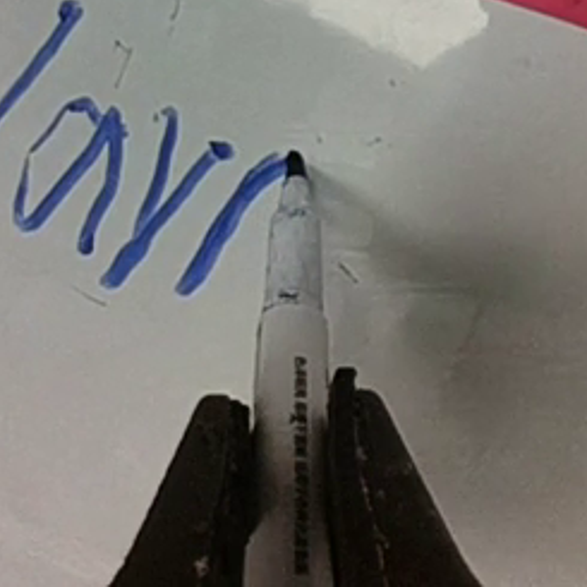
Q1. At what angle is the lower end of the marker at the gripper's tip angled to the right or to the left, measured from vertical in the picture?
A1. 0°

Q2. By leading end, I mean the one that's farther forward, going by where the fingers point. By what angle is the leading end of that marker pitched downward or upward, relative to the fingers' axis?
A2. 9° downward

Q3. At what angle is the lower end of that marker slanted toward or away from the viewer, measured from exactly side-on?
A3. 52° toward the viewer

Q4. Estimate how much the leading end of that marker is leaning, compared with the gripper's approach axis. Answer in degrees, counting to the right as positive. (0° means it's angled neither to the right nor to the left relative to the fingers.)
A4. 1

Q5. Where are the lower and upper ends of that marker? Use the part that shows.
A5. (290, 586) and (292, 152)

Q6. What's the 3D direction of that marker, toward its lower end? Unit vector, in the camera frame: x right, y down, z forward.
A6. [0.00, 0.61, -0.80]

